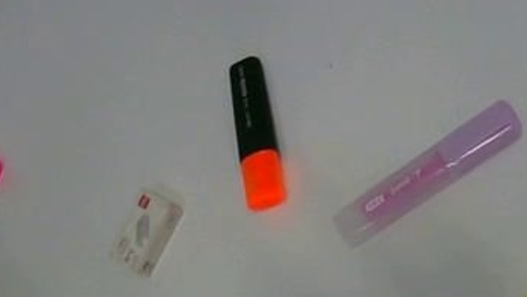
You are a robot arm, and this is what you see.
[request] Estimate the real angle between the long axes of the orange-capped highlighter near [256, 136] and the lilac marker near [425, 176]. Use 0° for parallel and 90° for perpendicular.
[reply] 75 deg
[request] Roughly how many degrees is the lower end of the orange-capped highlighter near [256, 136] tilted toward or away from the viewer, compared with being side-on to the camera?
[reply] 33 deg toward the viewer
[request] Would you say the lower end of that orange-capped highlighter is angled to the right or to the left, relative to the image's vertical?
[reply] to the right
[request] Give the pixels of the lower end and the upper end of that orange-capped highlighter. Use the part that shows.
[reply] [268, 209] and [243, 57]
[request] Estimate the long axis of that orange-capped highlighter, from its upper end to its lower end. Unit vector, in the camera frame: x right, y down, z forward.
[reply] (0.14, 0.84, -0.52)
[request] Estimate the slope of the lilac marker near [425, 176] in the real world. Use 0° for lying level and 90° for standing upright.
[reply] 0 deg
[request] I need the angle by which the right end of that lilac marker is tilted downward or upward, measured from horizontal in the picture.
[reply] 33 deg upward
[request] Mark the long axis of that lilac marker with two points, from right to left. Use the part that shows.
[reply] [517, 115] and [341, 232]
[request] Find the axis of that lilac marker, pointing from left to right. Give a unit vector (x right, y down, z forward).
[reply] (0.79, -0.57, -0.21)
